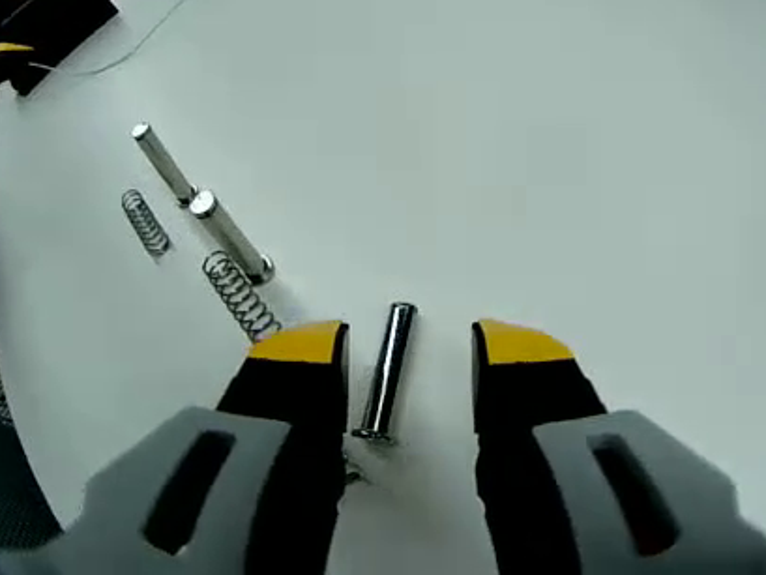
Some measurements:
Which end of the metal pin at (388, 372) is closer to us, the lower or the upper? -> the lower end
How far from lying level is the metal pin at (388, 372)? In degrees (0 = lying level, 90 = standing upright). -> 4 degrees
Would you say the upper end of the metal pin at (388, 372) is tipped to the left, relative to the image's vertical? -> nope
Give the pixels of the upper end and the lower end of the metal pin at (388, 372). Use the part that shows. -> (404, 302) and (371, 441)
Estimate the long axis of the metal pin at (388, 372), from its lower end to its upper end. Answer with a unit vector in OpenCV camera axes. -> (0.23, -0.88, 0.43)
